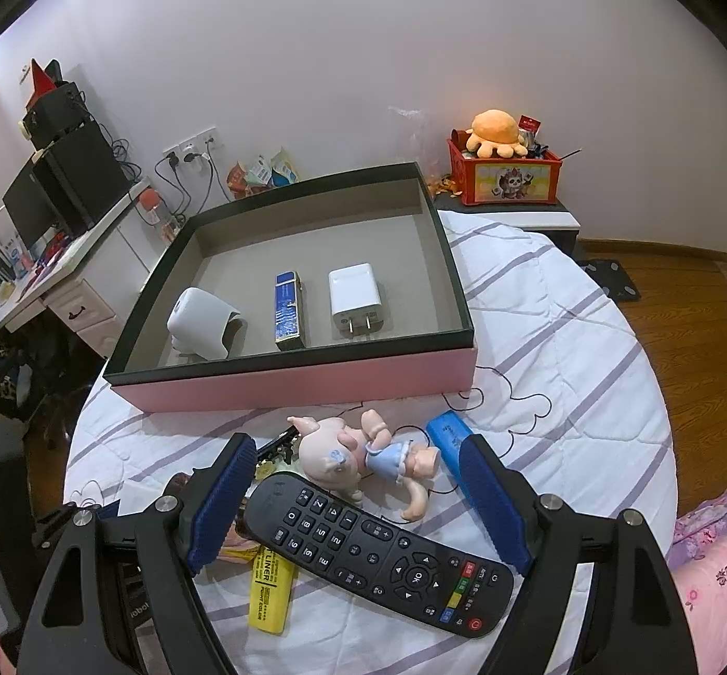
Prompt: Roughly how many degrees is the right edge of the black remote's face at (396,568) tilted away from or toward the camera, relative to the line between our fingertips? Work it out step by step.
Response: Normal (right, down, forward): [-0.03, -0.59, -0.81]
Line between the fingertips: [1.00, 0.00, 0.03]
Result: 3° toward

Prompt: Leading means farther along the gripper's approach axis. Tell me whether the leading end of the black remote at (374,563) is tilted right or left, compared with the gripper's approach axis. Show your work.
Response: Ends: left (251,494); right (505,609)
Axis, right to left (right, down, forward): [-0.89, -0.34, 0.30]
Fingers: [-0.02, -0.20, 0.98]
Result: left

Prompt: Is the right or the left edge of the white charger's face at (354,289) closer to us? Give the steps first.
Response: Normal (right, down, forward): [-0.18, -0.58, -0.80]
Result: right

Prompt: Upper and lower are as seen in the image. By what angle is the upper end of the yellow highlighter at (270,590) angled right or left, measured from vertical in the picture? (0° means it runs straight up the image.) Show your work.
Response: Ends: upper (275,548); lower (267,632)
Result: 6° right

